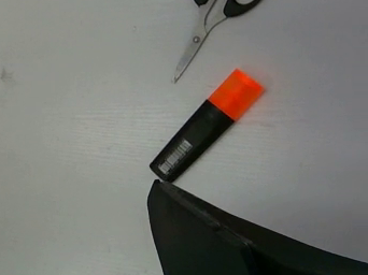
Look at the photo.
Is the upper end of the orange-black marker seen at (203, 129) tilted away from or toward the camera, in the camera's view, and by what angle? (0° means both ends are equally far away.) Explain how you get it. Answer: Ends: upper (252, 79); lower (157, 175)
Axis, lower to upper (right, down, forward): (0.67, -0.73, -0.12)
Result: 5° toward
